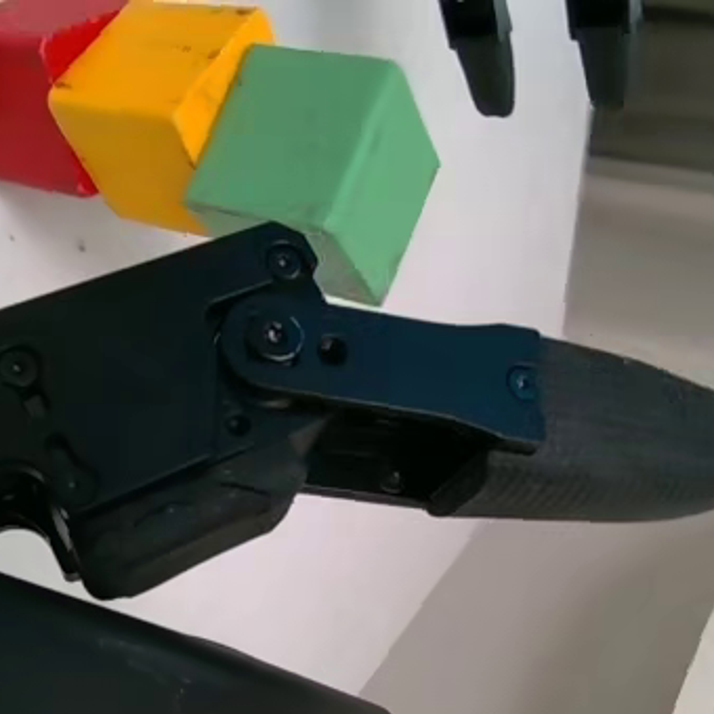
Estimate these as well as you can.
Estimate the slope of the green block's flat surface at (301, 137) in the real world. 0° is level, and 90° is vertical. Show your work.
Normal (right, down, forward): x=-0.33, y=-0.33, z=-0.88
Up: x=0.86, y=0.24, z=-0.46
Result: 87 degrees
